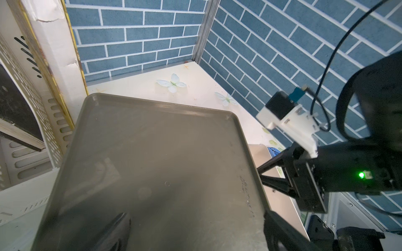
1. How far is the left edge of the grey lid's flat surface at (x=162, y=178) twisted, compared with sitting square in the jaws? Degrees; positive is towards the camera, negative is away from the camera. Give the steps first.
Normal (right, down, forward): [0.33, -0.59, -0.73]
Line between the fingertips: [1.00, 0.00, 0.03]
Result: 18
